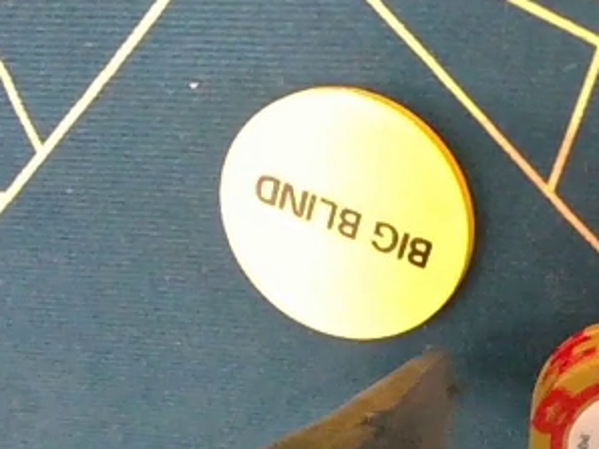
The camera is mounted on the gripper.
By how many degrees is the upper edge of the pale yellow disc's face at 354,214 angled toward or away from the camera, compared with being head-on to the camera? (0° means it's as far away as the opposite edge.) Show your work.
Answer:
Normal (right, down, forward): x=-0.47, y=0.28, z=-0.84
Result: 17 degrees toward
